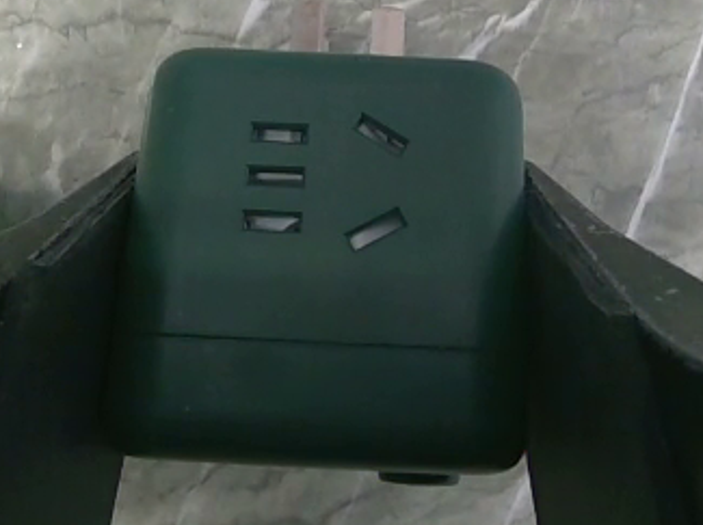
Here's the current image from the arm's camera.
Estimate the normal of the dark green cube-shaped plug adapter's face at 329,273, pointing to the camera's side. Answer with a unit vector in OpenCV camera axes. (0.04, -0.12, -0.99)
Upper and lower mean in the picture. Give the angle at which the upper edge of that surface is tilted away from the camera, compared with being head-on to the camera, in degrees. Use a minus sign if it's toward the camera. 6
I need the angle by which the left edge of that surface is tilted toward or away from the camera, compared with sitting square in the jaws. toward the camera by 4 deg
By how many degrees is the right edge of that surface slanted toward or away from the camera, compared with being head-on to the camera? away from the camera by 1 deg
